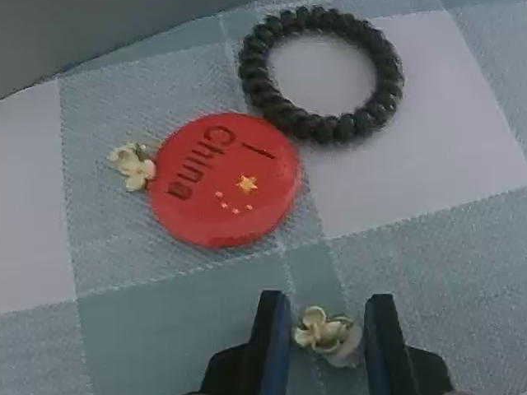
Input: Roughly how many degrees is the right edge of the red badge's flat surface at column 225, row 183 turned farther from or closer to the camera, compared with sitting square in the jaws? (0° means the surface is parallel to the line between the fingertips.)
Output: 6 degrees farther from the camera
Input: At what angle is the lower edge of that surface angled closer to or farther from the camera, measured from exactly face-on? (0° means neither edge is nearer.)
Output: 28 degrees closer to the camera
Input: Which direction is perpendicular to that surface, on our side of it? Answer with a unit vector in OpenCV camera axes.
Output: [0.02, -0.45, -0.89]
